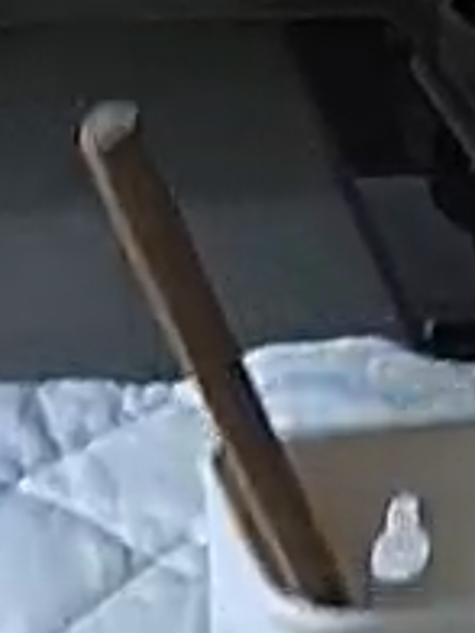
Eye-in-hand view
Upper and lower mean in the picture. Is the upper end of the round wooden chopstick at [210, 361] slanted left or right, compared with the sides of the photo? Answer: Left
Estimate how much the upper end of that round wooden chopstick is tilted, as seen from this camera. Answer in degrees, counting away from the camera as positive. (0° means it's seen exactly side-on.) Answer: -45
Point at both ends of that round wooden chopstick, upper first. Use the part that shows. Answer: [99, 104] and [325, 617]
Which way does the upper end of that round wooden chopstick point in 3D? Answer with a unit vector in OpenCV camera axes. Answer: x=-0.28, y=-0.67, z=-0.69
